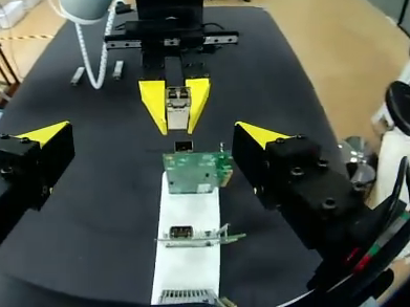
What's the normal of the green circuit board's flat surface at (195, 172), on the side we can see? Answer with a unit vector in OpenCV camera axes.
[0.08, 0.90, -0.44]
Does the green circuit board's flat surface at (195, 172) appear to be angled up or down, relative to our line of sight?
down
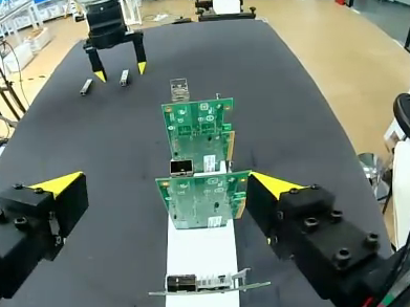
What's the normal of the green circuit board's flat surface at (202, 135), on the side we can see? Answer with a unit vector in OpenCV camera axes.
[0.13, 0.83, -0.54]
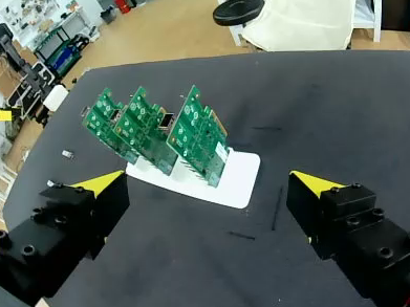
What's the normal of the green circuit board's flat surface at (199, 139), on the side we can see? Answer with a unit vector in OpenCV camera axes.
[0.83, 0.22, -0.51]
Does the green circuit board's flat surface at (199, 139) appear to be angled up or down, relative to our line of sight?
down
